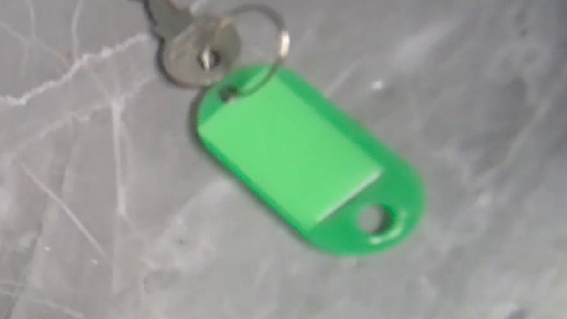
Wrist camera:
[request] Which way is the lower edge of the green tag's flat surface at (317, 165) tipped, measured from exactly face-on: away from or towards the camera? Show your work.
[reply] Normal (right, down, forward): (0.29, -0.23, -0.93)
Result: Towards.
